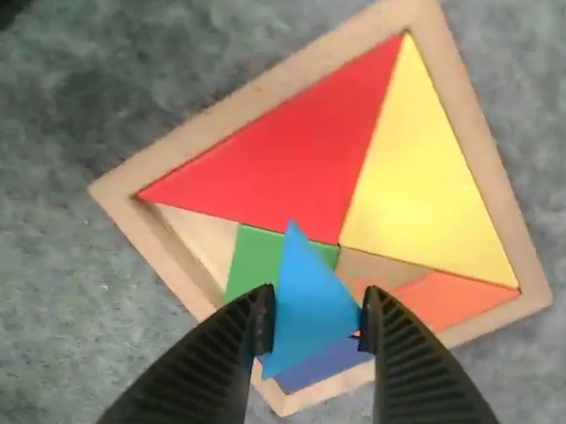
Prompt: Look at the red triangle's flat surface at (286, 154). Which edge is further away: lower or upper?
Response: the lower edge

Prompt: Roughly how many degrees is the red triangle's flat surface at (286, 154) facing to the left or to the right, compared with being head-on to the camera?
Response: 4 deg to the left

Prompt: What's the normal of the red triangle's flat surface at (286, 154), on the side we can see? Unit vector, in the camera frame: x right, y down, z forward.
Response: (-0.07, 0.37, -0.93)

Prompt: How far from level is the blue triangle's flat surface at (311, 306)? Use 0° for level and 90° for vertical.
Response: 24 deg

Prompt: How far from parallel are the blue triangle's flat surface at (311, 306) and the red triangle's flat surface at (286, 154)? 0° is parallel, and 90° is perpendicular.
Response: 23 deg

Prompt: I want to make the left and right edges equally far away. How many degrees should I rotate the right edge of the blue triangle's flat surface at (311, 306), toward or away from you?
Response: turn it 5 deg away from me

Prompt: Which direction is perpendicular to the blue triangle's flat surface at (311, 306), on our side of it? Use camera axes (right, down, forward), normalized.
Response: (-0.15, -0.02, -0.99)

